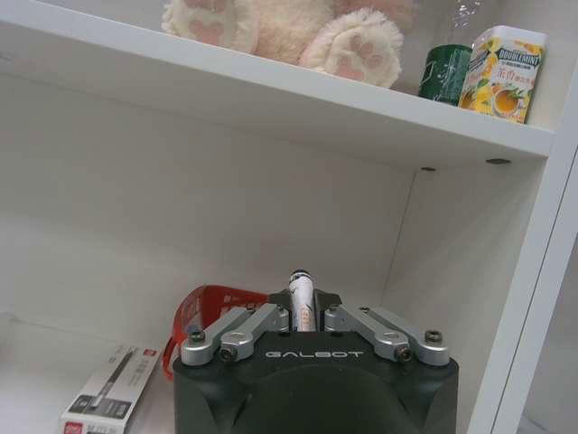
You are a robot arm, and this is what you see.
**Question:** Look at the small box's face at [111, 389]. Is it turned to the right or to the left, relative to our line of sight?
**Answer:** to the right

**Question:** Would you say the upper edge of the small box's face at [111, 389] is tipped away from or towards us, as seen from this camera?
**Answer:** away from us

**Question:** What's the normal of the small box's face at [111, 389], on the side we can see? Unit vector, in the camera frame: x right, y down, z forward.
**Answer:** [0.23, -0.97, -0.08]

